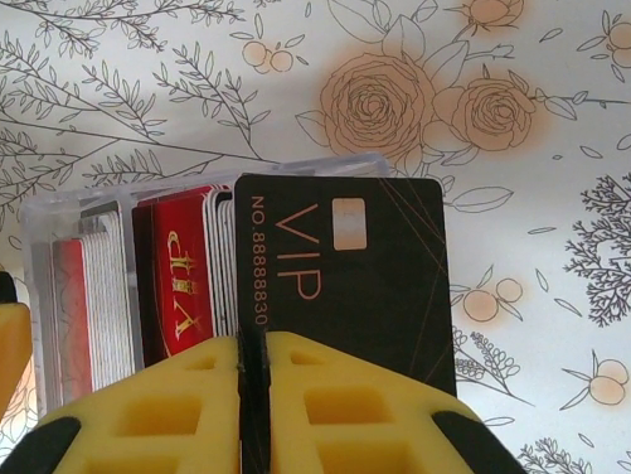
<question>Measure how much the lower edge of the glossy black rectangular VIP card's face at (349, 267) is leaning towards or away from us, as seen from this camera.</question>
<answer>0 degrees</answer>
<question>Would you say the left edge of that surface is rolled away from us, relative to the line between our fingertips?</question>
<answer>no</answer>
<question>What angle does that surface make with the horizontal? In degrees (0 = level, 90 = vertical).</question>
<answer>28 degrees</answer>
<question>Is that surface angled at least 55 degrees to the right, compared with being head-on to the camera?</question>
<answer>no</answer>
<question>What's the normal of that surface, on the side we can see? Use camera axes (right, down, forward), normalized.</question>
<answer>x=0.50, y=-0.05, z=-0.86</answer>
